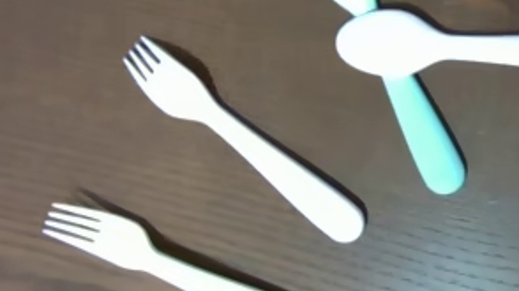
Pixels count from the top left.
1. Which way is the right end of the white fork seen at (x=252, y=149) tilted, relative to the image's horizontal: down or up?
down
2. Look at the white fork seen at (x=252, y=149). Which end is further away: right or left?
the left end
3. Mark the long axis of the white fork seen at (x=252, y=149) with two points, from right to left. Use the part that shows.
(x=360, y=234) and (x=127, y=51)
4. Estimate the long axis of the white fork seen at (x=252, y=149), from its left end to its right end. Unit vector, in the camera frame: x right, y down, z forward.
x=0.72, y=0.61, z=-0.33
